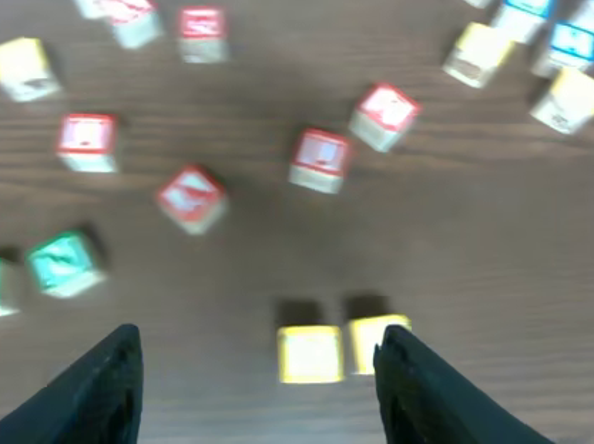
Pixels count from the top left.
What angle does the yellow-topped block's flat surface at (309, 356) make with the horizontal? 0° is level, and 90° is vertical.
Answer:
2 degrees
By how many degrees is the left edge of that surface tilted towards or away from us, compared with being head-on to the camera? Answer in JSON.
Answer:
{"direction": "towards", "degrees": 6}
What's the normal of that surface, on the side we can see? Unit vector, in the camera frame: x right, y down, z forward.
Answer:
[0.07, -0.28, -0.96]
